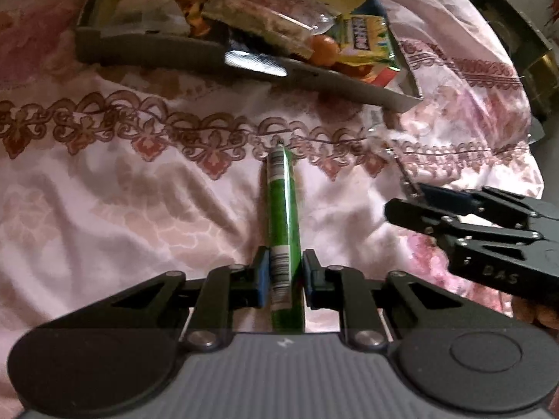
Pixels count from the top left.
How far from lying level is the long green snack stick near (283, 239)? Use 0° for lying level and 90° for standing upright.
11 degrees
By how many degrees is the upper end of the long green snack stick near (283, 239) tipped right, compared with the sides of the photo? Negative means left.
-3
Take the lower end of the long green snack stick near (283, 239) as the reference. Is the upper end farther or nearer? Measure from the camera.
farther
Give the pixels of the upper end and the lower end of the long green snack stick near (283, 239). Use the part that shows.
(278, 144) and (288, 333)
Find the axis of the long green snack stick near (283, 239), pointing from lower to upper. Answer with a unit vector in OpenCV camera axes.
(-0.04, -0.83, 0.55)
